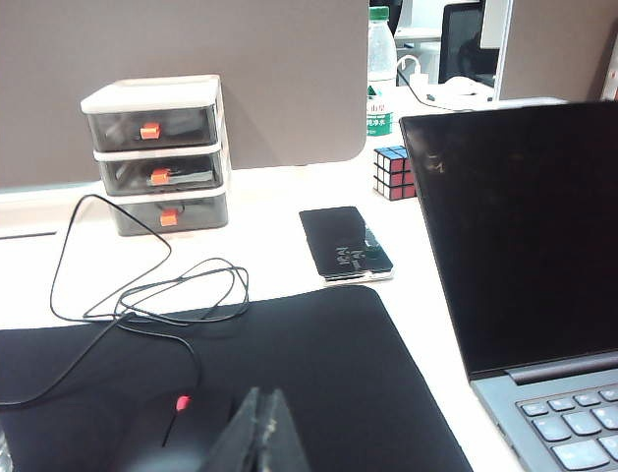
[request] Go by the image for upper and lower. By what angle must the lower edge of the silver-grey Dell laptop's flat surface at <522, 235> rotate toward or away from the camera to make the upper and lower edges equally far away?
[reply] turn it 19 degrees away from the camera
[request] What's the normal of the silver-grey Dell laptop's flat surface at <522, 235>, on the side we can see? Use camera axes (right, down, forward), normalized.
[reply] (0.02, -0.29, -0.96)
